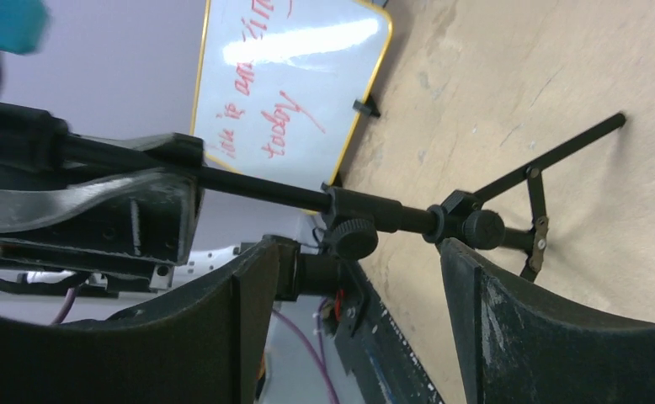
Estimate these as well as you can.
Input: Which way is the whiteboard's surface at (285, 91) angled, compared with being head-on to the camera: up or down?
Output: down
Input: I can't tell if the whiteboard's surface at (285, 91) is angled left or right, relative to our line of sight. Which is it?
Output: left
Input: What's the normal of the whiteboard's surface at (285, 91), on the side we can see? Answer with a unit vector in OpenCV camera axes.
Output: x=-0.39, y=0.44, z=-0.81
